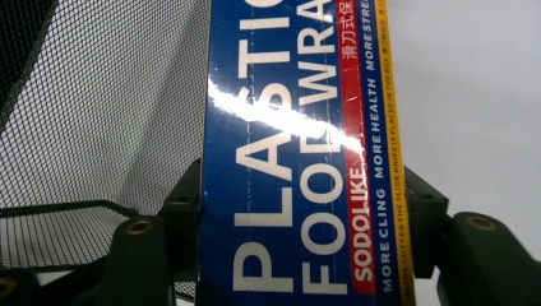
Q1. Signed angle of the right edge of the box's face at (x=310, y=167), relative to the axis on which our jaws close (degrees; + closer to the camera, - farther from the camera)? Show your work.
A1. Normal (right, down, forward): x=-0.08, y=-0.17, z=-0.98
Line between the fingertips: x=1.00, y=0.01, z=0.01
Result: 5

